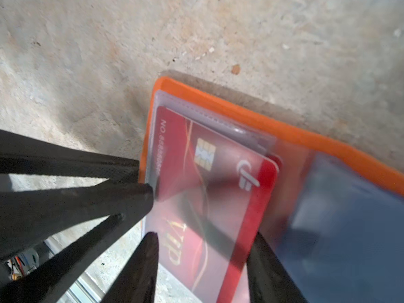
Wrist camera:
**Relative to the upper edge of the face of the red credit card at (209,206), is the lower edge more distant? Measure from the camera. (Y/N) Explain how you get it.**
Normal (right, down, forward): x=-0.52, y=0.35, z=-0.78
Result: Y

